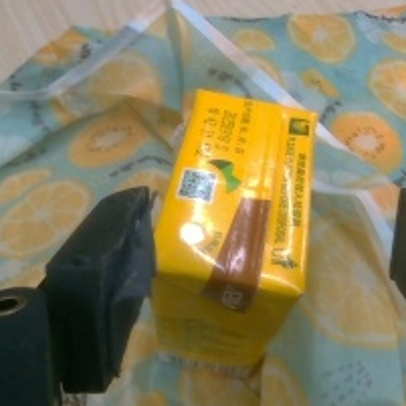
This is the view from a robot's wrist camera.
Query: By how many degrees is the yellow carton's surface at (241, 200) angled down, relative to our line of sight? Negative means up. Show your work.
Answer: Normal (right, down, forward): x=0.03, y=-0.47, z=-0.88
Result: -29
